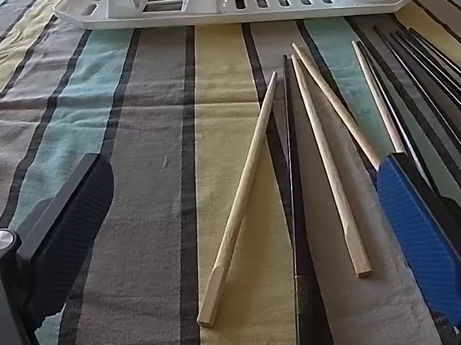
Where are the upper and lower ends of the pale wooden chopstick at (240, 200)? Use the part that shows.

(276, 71) and (202, 326)

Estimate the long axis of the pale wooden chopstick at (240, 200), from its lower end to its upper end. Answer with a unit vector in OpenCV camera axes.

(0.23, -0.71, 0.67)

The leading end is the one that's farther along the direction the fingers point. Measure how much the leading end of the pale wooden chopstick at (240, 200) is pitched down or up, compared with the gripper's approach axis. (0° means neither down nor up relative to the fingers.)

14° up

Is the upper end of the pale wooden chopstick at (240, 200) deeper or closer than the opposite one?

Deeper

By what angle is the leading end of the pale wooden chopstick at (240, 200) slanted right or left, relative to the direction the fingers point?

12° right

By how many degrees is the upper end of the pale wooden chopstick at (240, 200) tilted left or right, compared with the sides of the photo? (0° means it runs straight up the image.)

16° right

